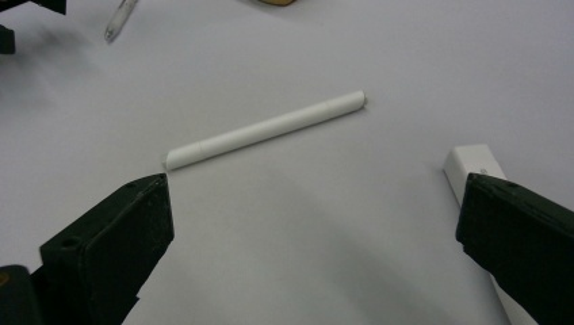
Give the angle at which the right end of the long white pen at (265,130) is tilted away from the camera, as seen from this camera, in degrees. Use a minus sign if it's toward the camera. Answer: 2
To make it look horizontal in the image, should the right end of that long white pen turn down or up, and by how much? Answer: turn it down by 18°
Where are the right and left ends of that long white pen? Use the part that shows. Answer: (365,98) and (163,162)
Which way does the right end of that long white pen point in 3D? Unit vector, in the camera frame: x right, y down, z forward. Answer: (0.95, -0.31, 0.07)
